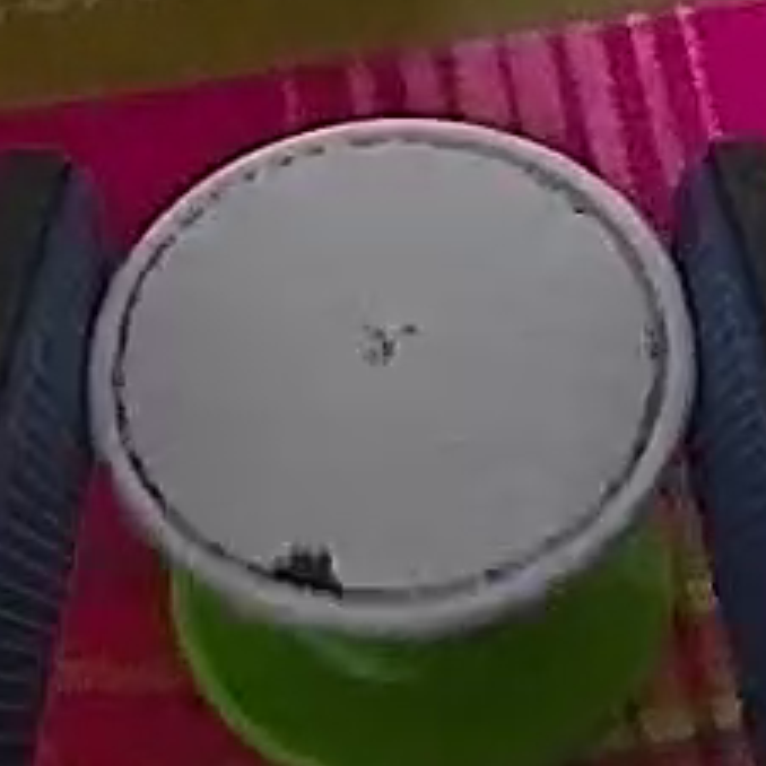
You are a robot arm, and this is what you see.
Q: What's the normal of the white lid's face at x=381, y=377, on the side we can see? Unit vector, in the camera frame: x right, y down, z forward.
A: [-0.03, -0.36, -0.93]
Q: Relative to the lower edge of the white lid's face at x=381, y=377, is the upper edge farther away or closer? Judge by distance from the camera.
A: Farther away.
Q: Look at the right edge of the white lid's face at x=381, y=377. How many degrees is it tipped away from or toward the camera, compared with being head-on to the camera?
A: Toward by 2 degrees.
